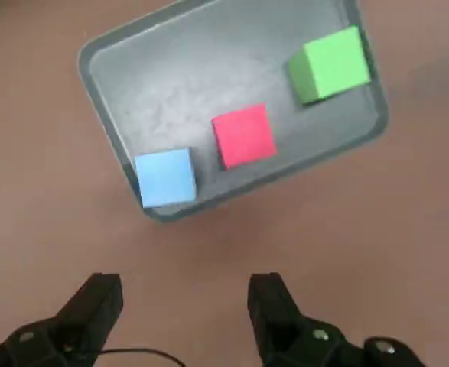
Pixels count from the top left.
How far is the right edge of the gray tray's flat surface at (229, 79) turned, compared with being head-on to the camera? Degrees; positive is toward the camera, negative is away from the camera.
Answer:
-6
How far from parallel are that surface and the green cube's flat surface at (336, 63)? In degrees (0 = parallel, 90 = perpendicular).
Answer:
1 degree.
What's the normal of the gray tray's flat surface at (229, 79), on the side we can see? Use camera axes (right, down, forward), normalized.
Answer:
[0.09, 0.15, -0.98]
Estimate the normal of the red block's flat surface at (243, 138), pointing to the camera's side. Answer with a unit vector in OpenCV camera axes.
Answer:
[0.06, 0.15, -0.99]
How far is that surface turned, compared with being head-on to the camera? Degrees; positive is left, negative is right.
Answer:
-7
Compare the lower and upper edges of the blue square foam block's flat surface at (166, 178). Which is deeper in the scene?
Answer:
The lower edge.
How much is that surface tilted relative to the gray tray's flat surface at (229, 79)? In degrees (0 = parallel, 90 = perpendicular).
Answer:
3 degrees.
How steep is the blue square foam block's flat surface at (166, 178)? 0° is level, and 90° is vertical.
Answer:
3 degrees.
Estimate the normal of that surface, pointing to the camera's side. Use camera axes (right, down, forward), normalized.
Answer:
[0.03, 0.15, -0.99]
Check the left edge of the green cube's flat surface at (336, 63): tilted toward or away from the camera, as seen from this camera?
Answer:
Toward the camera.
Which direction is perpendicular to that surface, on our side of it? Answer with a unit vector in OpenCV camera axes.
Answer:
[0.08, 0.14, -0.99]
